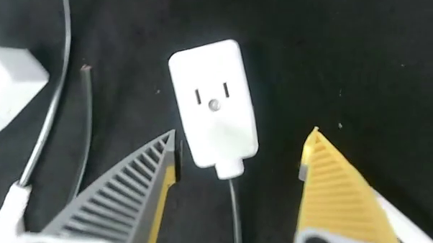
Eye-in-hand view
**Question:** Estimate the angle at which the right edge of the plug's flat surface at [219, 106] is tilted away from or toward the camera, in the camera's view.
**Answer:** Toward by 1 degree

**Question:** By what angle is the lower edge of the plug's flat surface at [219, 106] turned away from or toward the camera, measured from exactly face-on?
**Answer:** Away by 7 degrees

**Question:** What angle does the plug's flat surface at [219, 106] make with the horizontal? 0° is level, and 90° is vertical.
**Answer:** 1 degree

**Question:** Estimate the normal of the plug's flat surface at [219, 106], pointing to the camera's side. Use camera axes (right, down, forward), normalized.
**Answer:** (-0.03, 0.16, -0.99)

